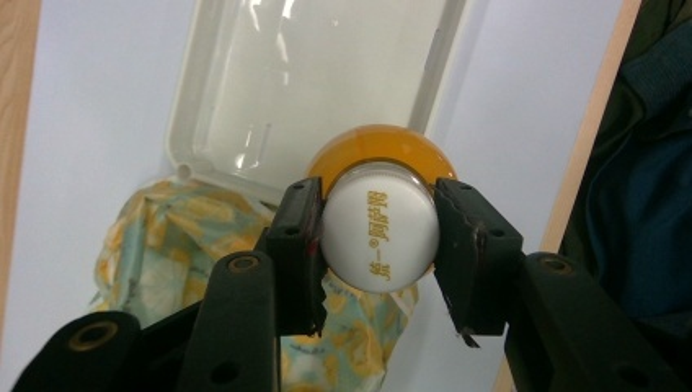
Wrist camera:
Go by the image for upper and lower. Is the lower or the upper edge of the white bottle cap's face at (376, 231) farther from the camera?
The lower edge.

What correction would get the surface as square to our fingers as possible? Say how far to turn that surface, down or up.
Turn it down by 5 degrees.

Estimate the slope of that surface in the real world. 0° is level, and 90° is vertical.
5 degrees.

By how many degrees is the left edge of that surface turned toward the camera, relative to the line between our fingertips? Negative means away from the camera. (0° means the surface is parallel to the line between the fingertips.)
-4

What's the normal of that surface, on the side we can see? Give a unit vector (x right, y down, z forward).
(-0.08, 0.21, -0.97)

